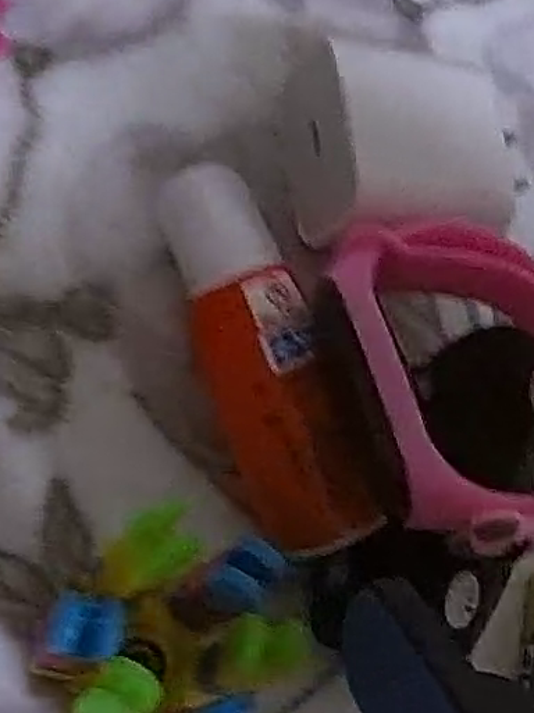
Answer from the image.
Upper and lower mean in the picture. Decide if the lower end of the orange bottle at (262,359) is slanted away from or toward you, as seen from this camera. Toward
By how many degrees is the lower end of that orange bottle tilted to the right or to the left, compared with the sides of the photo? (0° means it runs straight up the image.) 17° right
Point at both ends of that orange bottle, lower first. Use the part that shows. (317,555) and (198,165)
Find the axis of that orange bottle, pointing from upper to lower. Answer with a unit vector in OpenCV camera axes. [0.29, 0.94, -0.15]
